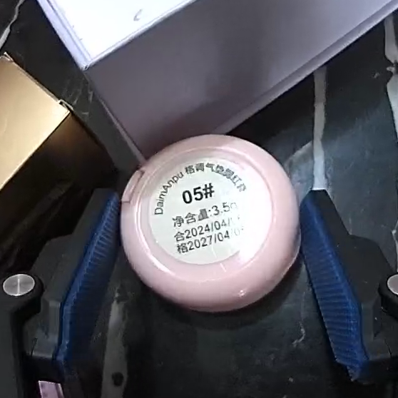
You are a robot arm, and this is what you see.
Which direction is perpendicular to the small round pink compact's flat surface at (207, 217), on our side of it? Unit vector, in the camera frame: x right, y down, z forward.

(-0.22, -0.31, -0.93)

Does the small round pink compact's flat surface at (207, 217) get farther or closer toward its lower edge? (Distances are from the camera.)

closer

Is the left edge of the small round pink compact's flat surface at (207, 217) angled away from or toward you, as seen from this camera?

away from me

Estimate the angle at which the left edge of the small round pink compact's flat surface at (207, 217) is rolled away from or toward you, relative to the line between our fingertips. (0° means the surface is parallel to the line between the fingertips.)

away from me by 11°

